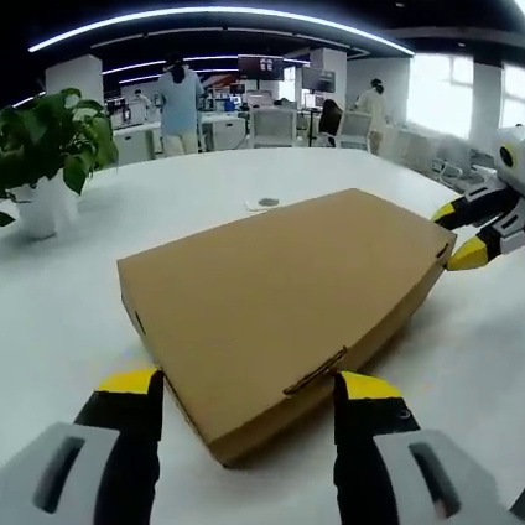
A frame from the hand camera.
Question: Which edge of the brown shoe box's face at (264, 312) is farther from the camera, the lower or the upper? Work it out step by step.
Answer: Normal (right, down, forward): (0.04, -0.80, -0.60)
Result: Upper

